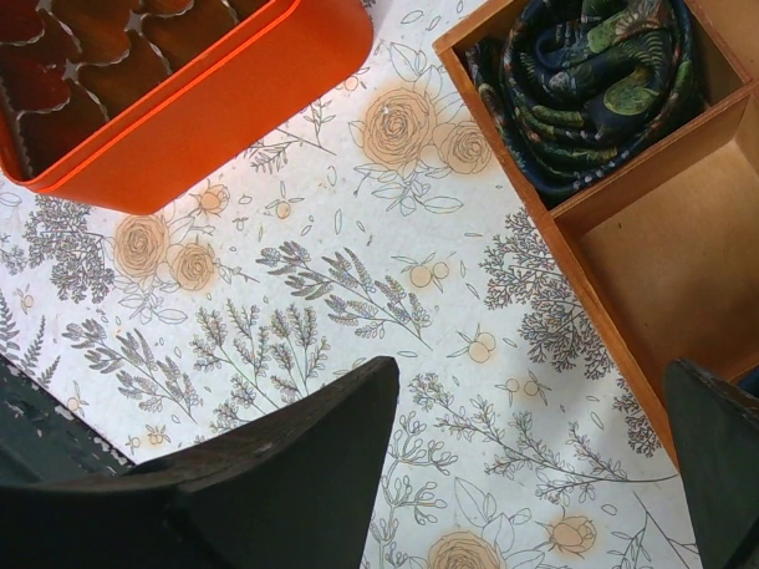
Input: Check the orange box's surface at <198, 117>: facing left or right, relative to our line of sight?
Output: Right.
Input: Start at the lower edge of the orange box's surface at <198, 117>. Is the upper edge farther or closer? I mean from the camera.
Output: Closer.
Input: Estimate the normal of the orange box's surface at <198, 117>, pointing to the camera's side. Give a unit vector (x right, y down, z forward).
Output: [0.38, 0.87, -0.31]
